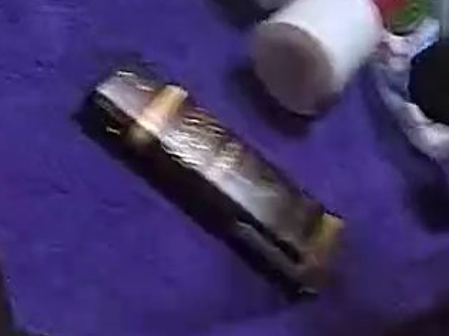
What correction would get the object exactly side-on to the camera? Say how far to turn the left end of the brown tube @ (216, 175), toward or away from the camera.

Turn it 3 degrees away from the camera

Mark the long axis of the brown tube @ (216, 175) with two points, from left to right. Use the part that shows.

(101, 79) and (329, 272)

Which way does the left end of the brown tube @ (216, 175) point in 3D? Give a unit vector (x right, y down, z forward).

[-0.77, -0.64, -0.06]

